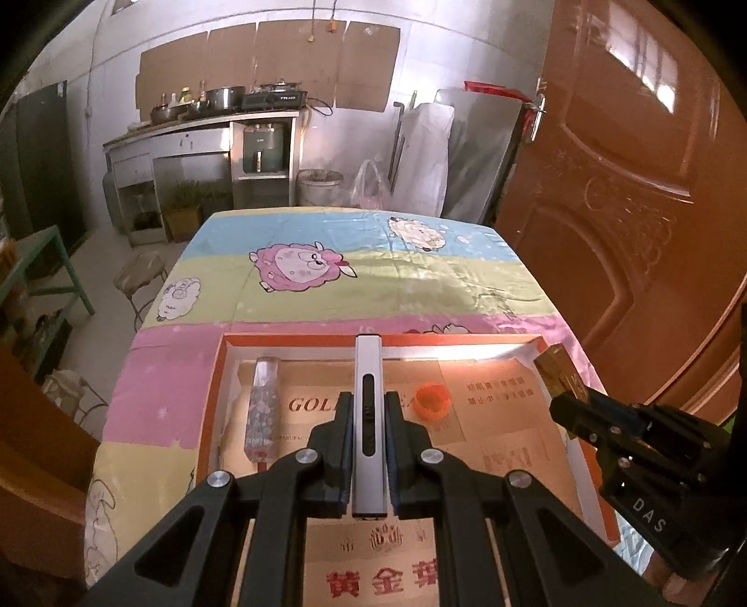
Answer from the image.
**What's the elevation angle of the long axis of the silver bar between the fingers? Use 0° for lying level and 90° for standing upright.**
4°.

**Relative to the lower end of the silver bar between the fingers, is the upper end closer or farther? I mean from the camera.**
Farther.

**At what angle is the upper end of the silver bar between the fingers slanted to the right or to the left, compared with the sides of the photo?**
0°.

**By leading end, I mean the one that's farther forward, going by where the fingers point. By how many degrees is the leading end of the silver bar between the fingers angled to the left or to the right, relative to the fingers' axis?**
0°.

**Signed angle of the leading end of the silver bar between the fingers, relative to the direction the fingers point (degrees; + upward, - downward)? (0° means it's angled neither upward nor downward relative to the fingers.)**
26

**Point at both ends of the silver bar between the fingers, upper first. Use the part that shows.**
x=368, y=334 and x=369, y=519

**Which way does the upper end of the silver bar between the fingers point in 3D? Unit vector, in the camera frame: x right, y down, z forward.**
(-0.01, -0.60, 0.80)

